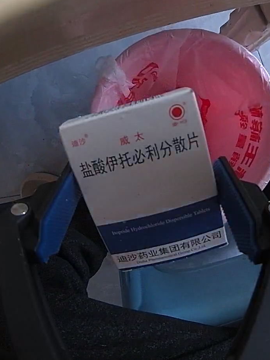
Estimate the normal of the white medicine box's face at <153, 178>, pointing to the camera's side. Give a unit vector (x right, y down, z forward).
x=-0.03, y=0.39, z=-0.92

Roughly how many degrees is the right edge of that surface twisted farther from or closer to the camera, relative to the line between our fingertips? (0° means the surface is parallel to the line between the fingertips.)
1° farther from the camera.

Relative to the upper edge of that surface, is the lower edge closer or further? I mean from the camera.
Further.

